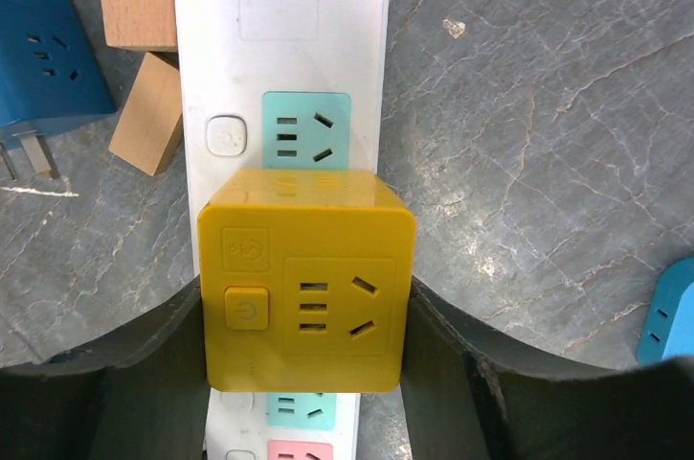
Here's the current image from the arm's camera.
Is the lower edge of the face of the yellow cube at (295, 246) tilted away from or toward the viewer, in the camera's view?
away

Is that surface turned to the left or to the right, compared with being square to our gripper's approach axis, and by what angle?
0 degrees

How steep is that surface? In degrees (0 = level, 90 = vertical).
8 degrees

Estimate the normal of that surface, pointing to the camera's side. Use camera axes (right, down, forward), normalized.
[0.08, 0.31, -0.95]

